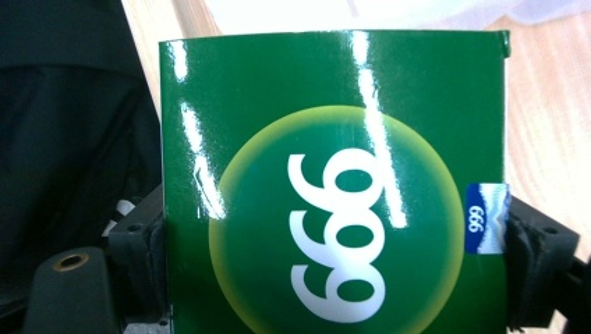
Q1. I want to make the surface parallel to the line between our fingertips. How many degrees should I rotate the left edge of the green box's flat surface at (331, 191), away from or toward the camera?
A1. turn it 1° toward the camera

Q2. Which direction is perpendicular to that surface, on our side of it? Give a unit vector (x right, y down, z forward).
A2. [-0.01, 0.05, -1.00]

